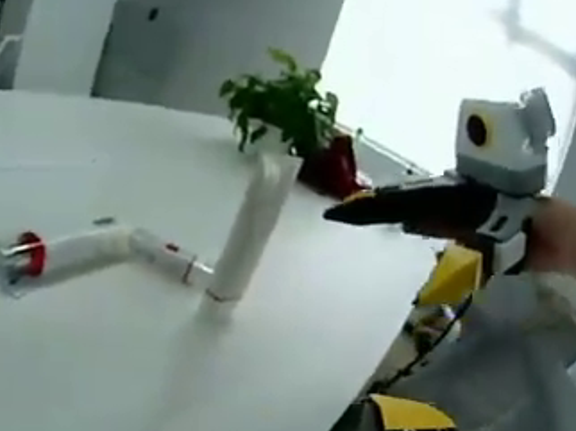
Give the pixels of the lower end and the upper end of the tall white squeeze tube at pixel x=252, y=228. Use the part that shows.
x=220, y=305 and x=282, y=151
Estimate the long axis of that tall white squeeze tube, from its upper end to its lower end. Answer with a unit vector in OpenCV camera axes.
[-0.38, 0.88, 0.28]
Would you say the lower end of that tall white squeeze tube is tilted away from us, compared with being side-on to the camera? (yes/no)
Yes.
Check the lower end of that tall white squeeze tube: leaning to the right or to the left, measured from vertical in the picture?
Left.
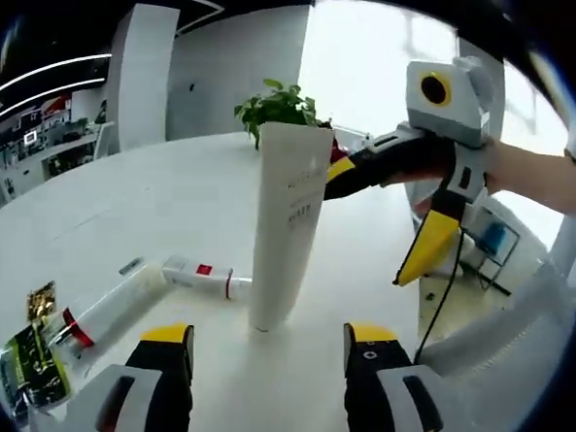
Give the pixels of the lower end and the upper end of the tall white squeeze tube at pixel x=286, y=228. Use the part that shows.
x=267, y=332 and x=302, y=125
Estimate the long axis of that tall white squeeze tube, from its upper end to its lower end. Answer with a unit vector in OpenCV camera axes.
[-0.15, 0.89, 0.44]
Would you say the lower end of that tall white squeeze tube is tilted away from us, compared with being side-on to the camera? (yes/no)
Yes.
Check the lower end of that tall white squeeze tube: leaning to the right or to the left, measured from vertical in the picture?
Left.
